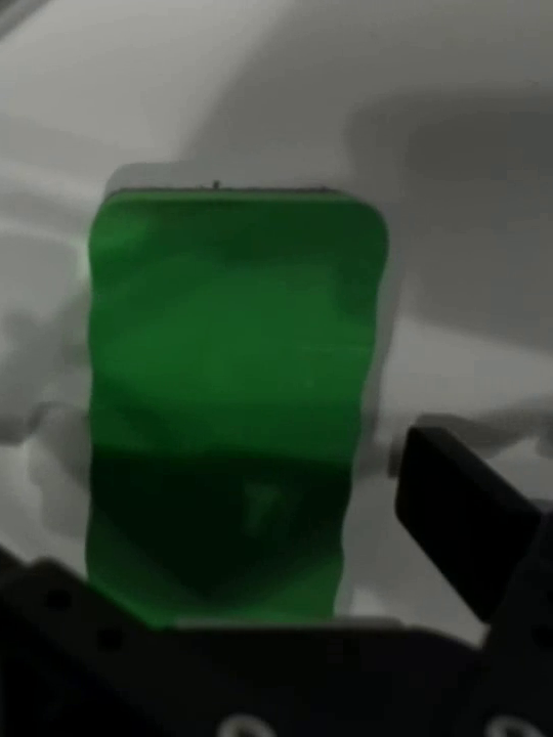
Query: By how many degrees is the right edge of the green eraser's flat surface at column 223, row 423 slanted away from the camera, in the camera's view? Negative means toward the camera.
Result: 6
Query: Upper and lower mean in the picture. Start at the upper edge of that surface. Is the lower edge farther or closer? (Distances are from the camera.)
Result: farther
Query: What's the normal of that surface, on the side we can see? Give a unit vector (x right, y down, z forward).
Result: [0.17, 0.29, -0.94]
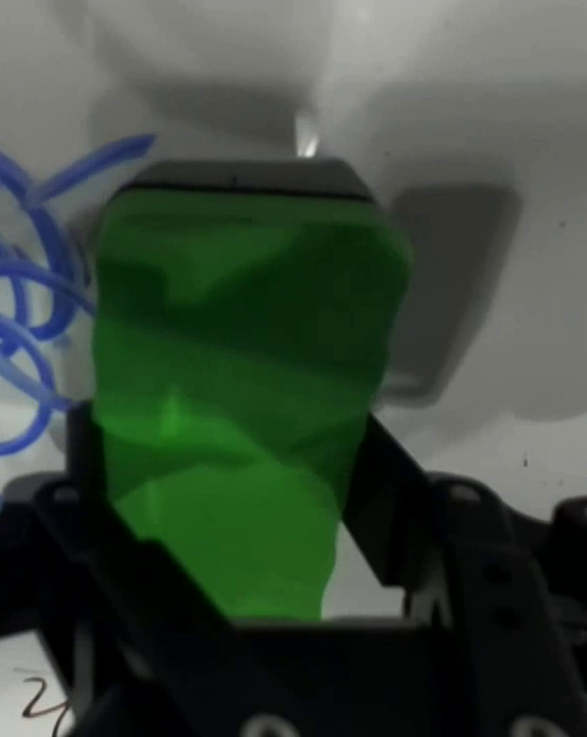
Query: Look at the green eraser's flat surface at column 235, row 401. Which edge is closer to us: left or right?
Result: left
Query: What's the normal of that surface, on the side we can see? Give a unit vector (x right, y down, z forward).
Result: [0.21, 0.41, -0.89]
